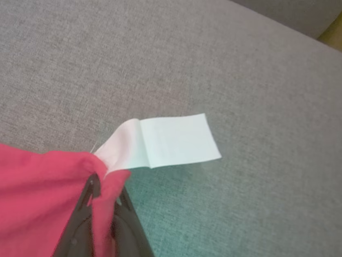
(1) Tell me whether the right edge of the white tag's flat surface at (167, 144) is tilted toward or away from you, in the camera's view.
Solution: away
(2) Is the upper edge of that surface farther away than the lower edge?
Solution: yes
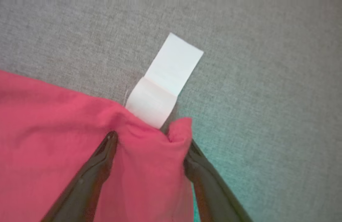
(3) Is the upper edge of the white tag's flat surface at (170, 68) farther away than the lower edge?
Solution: yes
